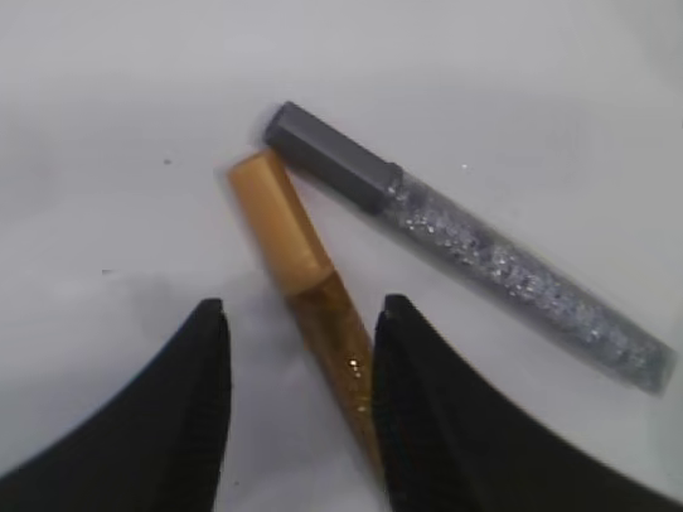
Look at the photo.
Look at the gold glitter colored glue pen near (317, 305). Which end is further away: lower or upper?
The lower end
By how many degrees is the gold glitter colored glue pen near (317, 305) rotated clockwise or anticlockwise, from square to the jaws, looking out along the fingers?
Anticlockwise by 24°
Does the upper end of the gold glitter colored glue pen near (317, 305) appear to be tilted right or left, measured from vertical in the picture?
Left
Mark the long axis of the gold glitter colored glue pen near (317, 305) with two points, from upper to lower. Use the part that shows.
(251, 156) and (391, 471)
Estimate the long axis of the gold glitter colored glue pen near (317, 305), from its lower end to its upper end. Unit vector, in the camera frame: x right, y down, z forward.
(-0.38, -0.88, -0.29)
